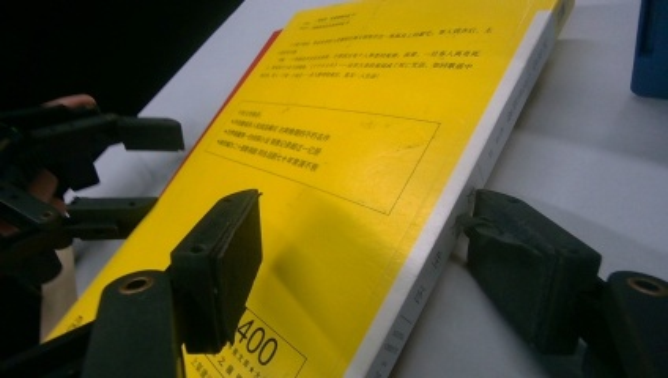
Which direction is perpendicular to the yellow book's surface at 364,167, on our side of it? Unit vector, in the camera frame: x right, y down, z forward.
(-0.49, -0.48, -0.72)
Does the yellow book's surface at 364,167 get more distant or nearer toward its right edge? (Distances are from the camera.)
nearer
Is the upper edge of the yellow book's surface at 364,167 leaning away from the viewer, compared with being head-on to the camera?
yes
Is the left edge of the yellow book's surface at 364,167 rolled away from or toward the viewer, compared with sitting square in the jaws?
away from the viewer
